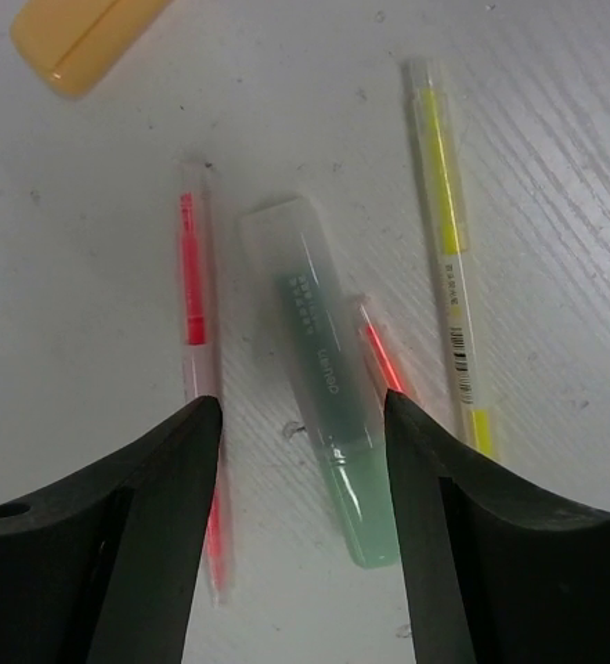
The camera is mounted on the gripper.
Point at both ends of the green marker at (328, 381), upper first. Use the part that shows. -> (276, 204) and (382, 566)
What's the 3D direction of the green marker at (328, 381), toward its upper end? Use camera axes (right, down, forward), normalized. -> [-0.28, -0.94, -0.18]
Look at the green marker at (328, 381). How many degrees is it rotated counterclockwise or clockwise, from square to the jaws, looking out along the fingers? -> 19° counterclockwise
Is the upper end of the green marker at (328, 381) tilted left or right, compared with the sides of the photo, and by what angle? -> 16° left
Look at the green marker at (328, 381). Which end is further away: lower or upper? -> lower
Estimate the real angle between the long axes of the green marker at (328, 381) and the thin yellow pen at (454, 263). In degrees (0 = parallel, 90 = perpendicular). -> 6°
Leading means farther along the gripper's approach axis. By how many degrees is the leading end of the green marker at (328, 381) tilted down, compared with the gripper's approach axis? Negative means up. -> -51
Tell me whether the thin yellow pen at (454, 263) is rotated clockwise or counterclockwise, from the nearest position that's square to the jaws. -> counterclockwise
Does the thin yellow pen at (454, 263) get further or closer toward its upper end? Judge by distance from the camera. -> closer
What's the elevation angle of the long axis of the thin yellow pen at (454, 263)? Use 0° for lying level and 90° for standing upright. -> 0°
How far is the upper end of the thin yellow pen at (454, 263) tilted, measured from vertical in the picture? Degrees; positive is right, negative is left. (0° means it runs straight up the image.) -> -8
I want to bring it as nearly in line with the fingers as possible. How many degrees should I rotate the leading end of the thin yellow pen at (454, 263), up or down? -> turn it 54° down
